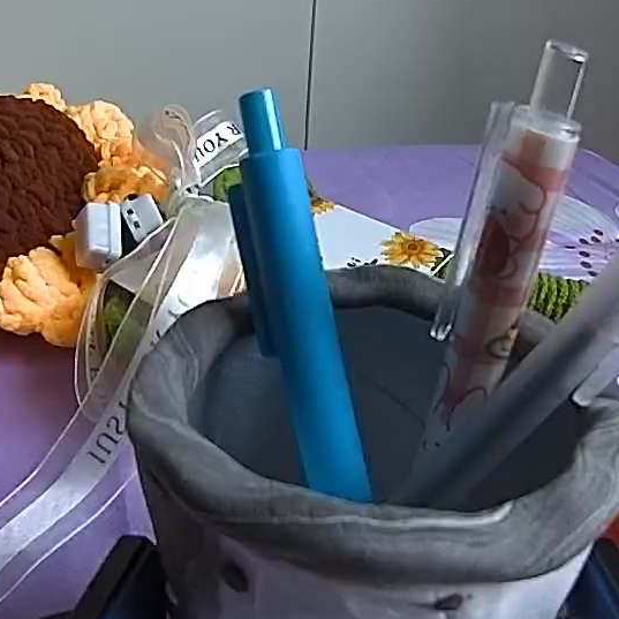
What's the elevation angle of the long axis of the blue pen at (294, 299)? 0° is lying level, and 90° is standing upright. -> 61 deg.
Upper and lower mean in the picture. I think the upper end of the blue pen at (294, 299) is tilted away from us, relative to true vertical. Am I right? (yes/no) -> Yes.
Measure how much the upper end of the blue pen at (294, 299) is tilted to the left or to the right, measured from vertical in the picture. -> 12 deg left.
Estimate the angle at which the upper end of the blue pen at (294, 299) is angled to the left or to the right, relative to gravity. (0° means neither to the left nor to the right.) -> 16 deg left.
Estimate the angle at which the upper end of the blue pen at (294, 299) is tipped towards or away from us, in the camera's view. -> 4 deg towards.
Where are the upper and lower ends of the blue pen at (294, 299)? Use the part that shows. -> (252, 91) and (341, 507)
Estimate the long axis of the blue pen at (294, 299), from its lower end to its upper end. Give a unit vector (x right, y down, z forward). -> (-0.21, -0.97, -0.09)
